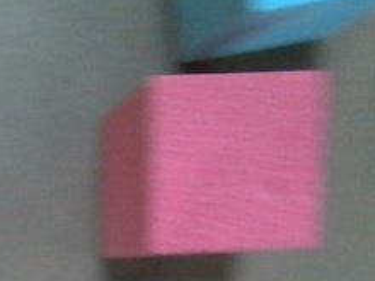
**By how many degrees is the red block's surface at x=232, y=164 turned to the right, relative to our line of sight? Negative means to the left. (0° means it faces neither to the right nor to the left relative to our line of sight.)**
26

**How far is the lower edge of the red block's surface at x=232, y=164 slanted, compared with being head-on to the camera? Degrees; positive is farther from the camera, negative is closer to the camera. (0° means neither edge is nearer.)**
-6

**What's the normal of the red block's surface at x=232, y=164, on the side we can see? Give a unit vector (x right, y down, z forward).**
x=0.38, y=-0.13, z=-0.91

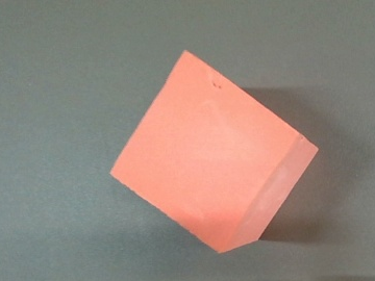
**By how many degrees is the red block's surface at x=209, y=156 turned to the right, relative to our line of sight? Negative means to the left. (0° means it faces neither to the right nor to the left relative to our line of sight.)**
-22

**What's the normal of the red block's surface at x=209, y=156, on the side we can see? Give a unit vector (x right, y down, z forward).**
x=-0.42, y=-0.12, z=-0.90

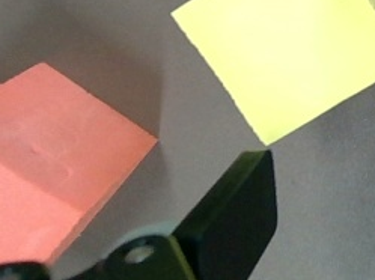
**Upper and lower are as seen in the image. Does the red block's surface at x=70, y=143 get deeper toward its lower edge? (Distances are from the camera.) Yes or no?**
no

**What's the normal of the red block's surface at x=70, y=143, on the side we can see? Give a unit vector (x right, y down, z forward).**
x=0.49, y=-0.68, z=-0.54

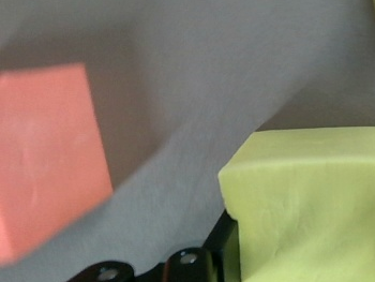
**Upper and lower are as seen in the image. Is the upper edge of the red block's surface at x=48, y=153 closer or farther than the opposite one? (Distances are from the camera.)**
farther

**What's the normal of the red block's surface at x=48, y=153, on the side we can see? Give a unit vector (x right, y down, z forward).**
x=0.91, y=-0.17, z=-0.38

